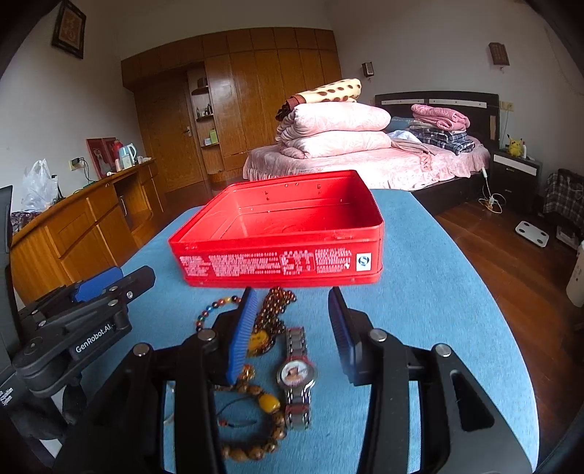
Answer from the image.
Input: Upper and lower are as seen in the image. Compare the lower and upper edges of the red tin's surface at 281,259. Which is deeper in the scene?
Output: Lower.
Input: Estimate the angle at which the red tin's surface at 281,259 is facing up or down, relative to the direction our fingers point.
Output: Down by 16°.
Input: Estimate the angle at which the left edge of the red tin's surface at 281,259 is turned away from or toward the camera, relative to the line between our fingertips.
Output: Away by 8°.
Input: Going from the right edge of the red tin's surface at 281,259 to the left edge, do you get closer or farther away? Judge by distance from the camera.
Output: Farther away.
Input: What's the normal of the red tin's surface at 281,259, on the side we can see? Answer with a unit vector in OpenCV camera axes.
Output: (-0.13, 0.49, -0.86)
